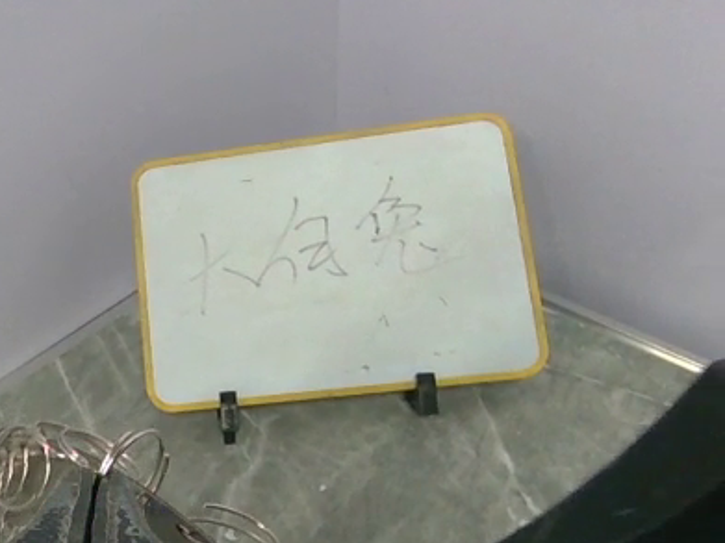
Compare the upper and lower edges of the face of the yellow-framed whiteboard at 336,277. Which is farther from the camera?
the upper edge
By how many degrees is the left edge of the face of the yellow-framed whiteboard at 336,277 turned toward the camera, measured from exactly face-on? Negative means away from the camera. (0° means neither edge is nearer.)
6
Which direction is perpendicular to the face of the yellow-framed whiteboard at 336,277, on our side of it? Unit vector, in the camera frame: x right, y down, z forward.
x=0.13, y=-0.31, z=-0.94
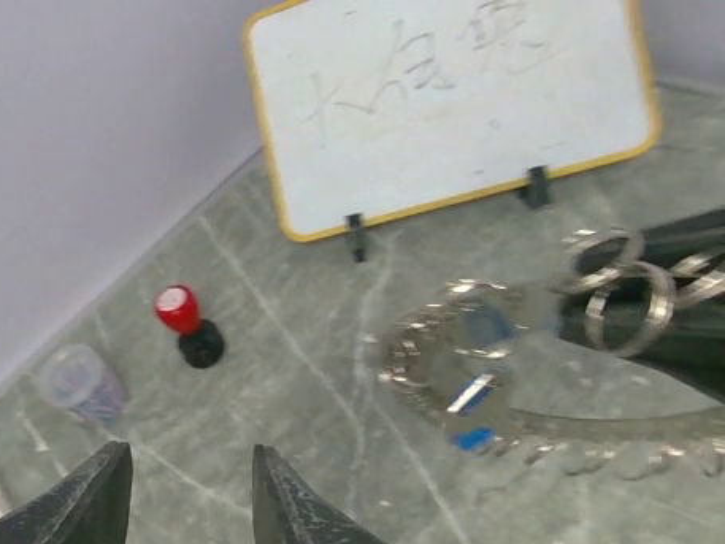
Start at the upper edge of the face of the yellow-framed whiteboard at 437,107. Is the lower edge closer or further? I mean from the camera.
closer
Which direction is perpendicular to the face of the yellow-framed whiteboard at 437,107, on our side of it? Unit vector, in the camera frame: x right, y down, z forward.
x=-0.06, y=-0.13, z=-0.99
